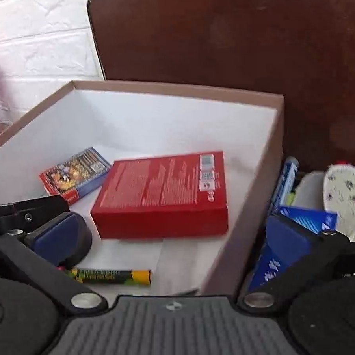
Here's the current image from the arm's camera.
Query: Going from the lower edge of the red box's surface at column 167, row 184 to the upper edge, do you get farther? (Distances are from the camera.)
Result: Yes
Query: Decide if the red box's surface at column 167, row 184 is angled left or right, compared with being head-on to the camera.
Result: Left
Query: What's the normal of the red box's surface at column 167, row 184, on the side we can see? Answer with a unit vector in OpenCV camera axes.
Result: (-0.16, -0.79, -0.59)
